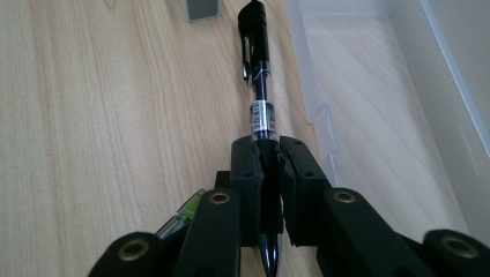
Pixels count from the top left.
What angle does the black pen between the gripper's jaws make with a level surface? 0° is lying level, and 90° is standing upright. 0°
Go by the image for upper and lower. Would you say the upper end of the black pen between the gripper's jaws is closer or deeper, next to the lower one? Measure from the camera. deeper
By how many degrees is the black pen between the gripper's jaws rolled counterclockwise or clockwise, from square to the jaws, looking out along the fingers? CCW by 5°
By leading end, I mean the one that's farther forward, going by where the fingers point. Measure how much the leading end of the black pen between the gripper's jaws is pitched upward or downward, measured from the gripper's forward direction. up by 53°
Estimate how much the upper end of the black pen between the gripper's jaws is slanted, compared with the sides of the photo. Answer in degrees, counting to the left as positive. 6
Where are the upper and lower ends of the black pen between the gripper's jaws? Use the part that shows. (250, 0) and (278, 275)
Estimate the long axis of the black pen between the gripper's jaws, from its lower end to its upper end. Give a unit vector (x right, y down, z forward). x=-0.07, y=-0.94, z=0.33
